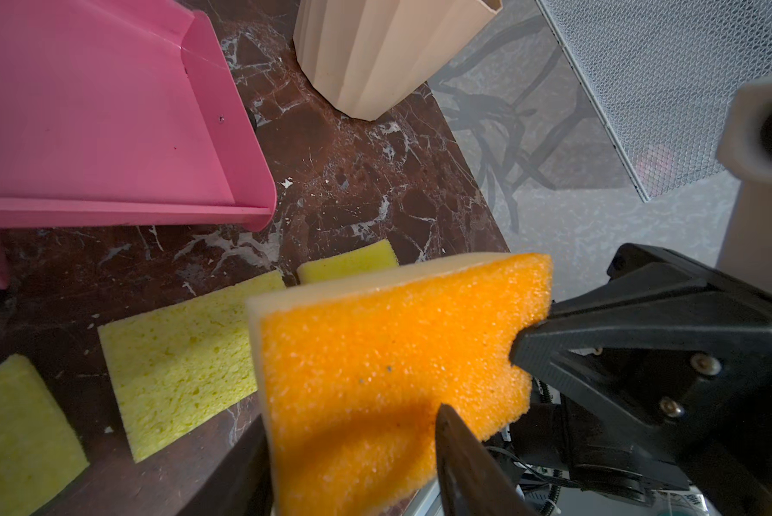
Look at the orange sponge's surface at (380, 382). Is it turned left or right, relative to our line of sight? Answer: right
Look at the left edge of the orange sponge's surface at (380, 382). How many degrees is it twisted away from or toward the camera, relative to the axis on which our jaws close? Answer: toward the camera by 31 degrees
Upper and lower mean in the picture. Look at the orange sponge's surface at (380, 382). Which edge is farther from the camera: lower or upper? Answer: the lower edge
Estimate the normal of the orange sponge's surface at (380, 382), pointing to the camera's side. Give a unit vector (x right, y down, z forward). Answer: x=0.60, y=0.08, z=-0.79
